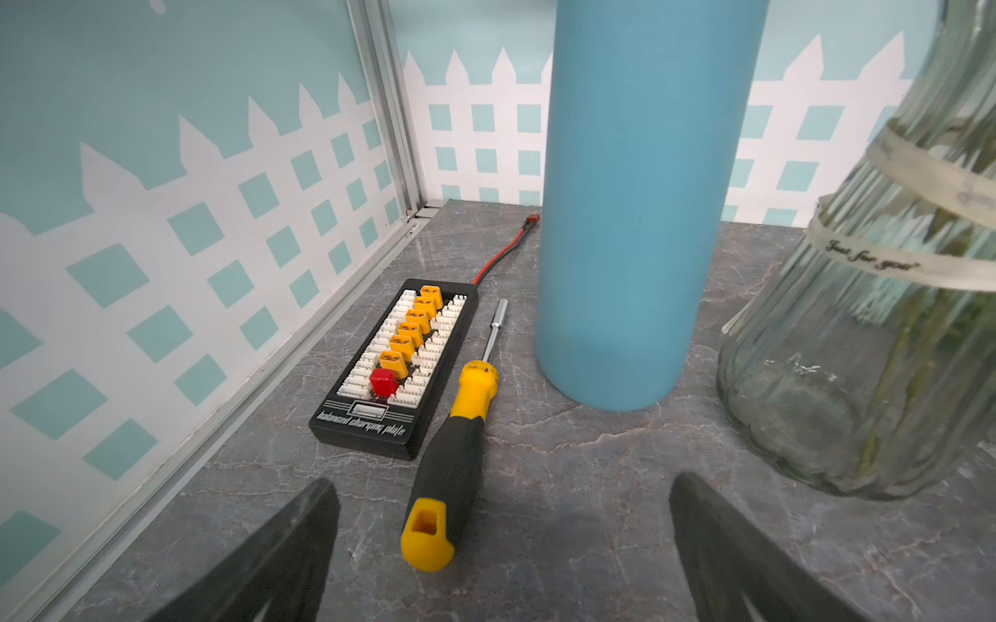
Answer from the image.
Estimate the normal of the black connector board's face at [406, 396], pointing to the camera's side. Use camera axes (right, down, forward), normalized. [-0.06, -0.76, -0.65]
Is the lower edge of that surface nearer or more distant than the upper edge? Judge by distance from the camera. Nearer
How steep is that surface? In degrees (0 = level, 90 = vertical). 0 degrees
